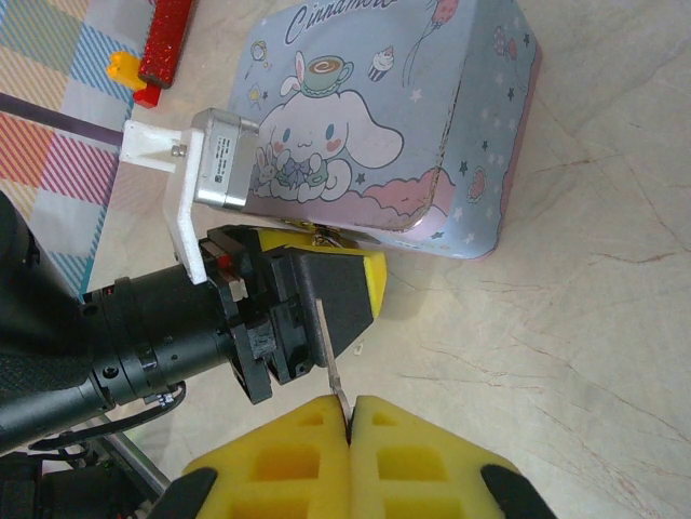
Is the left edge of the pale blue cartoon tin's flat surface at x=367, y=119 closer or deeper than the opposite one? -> deeper
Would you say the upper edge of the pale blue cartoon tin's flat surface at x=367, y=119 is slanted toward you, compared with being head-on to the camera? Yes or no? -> no
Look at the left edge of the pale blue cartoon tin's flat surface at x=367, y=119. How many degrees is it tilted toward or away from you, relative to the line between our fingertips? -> away by 40°
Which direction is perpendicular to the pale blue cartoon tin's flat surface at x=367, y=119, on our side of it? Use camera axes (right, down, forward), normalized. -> x=-0.65, y=-0.17, z=-0.74
